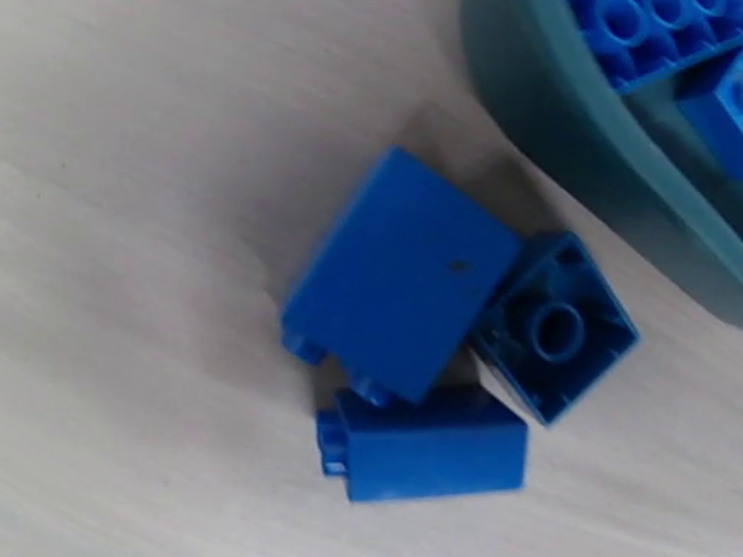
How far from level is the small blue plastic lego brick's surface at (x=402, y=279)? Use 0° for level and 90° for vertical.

2°

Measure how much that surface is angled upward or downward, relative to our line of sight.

3° down

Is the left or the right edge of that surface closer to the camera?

left

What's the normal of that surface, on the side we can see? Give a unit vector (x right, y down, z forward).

(0.18, 0.04, -0.98)

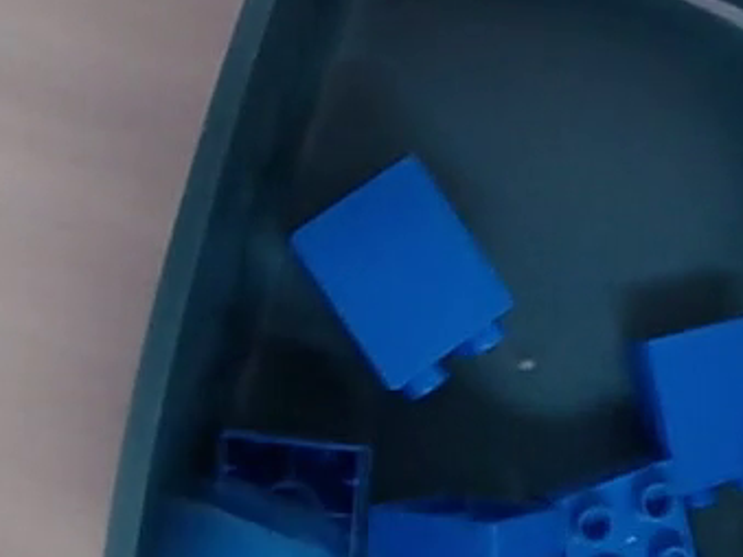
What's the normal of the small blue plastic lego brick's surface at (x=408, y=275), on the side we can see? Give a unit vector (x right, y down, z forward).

(0.08, -0.09, -0.99)

